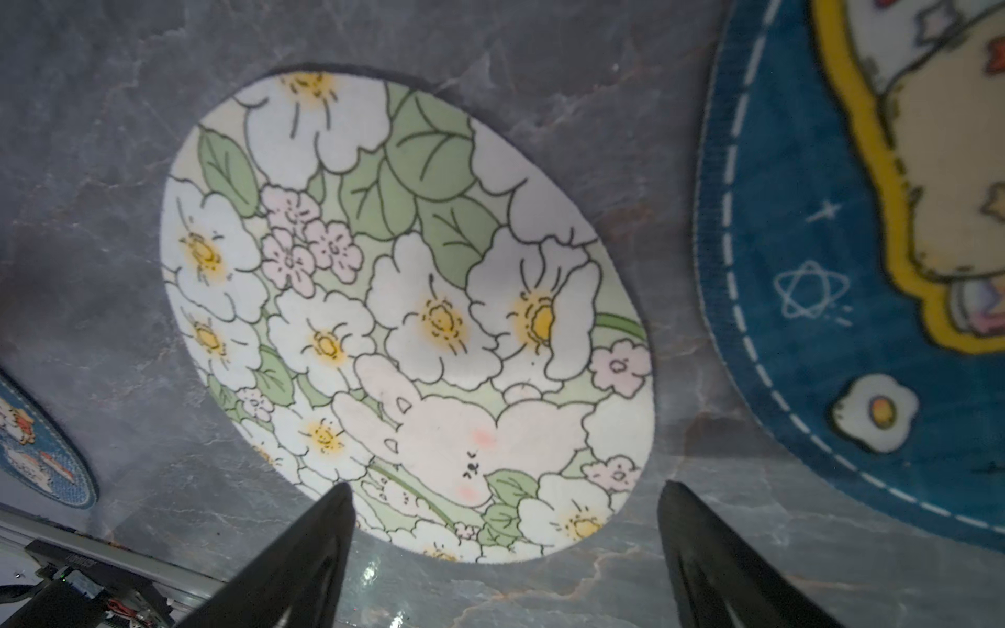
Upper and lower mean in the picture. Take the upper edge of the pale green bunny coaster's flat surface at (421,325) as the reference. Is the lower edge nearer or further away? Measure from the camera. further away
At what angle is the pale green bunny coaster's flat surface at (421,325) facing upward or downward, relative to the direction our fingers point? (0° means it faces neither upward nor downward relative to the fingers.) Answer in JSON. {"direction": "down", "degrees": 1}
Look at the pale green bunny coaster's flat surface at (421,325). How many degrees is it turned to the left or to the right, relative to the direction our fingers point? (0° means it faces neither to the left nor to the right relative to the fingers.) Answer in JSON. {"direction": "left", "degrees": 15}
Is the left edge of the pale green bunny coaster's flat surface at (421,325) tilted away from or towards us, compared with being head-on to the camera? away
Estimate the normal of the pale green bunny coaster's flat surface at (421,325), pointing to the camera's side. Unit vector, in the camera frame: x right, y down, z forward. [-0.27, 0.45, -0.85]
